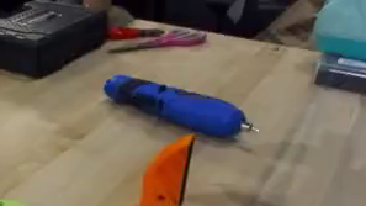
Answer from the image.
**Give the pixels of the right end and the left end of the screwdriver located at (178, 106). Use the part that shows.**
(256, 131) and (105, 83)

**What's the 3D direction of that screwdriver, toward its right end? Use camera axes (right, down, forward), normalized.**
(0.85, 0.29, -0.43)

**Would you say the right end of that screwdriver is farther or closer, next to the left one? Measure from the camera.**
Closer.

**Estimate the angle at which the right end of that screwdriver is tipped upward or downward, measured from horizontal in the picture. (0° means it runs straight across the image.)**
Down by 18 degrees.

